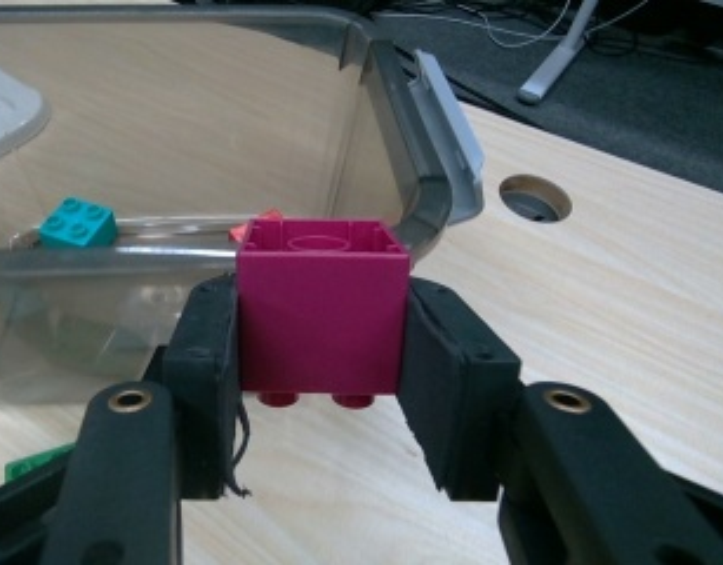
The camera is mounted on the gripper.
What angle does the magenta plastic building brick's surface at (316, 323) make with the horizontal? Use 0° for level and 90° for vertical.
55 deg
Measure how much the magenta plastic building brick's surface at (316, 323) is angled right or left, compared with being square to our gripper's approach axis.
left by 3 deg
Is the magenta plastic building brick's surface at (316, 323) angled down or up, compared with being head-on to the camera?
down
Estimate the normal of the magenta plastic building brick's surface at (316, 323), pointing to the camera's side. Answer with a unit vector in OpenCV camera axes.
x=0.12, y=0.30, z=-0.95
